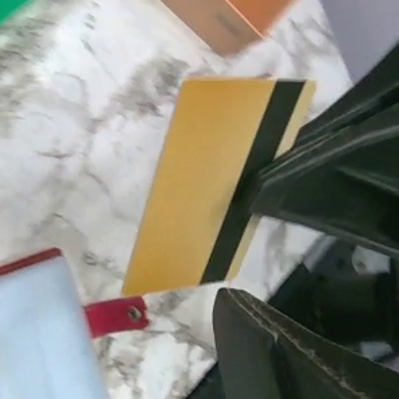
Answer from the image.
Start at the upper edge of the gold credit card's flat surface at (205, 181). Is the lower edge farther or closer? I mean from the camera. Farther.
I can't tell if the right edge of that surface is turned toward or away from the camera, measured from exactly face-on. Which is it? Away from the camera.
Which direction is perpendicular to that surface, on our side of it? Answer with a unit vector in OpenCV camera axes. (0.52, 0.51, -0.68)
